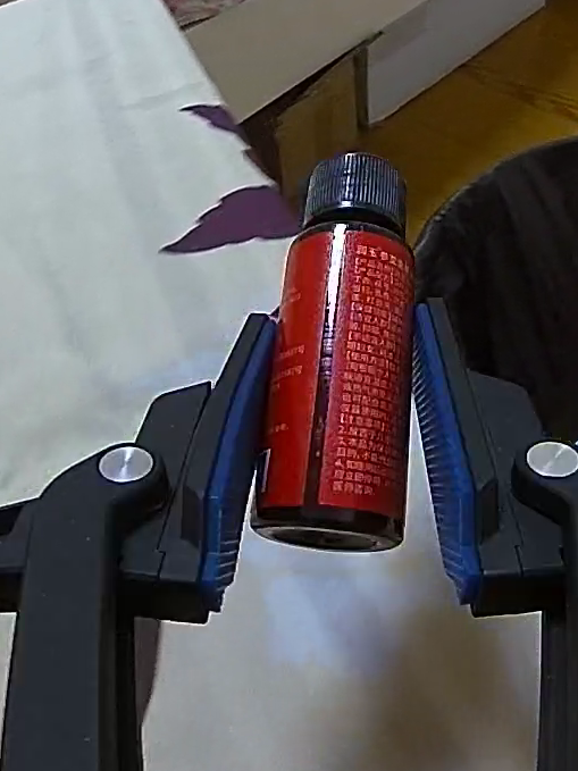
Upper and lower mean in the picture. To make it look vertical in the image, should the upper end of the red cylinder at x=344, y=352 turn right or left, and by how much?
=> turn it 6° left
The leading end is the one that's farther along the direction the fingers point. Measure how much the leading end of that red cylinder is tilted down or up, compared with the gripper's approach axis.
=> 33° up
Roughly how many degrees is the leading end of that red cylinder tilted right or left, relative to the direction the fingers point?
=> 7° right
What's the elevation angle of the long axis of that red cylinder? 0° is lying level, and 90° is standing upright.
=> 7°
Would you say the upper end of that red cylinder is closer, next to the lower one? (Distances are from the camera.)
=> no
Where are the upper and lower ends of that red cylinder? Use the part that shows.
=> x=365, y=154 and x=322, y=548
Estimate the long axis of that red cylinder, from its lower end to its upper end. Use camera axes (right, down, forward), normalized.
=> [0.14, -0.91, 0.39]
